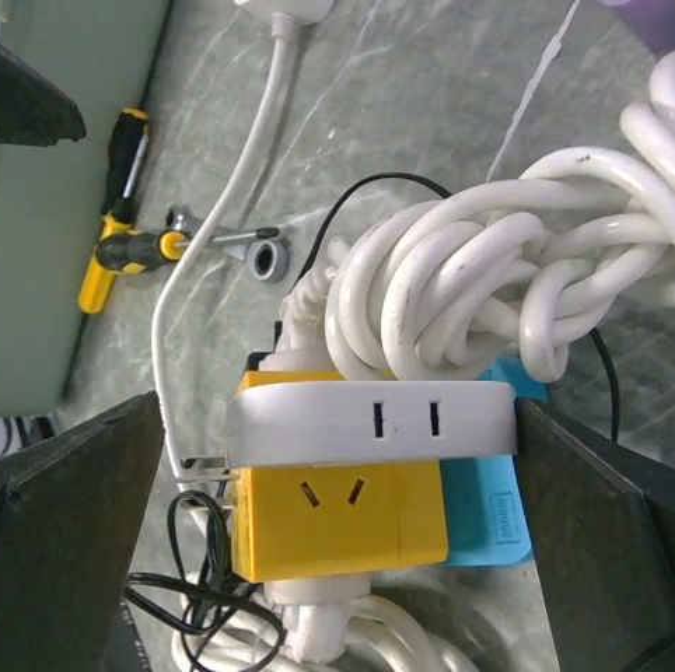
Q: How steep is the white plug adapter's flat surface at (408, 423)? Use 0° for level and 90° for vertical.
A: 63 degrees
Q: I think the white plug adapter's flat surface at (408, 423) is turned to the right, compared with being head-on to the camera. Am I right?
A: Yes
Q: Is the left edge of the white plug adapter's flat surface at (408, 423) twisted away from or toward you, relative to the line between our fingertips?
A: Toward me
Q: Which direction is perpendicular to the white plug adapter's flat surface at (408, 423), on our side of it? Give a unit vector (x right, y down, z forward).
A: (0.25, -0.10, -0.96)
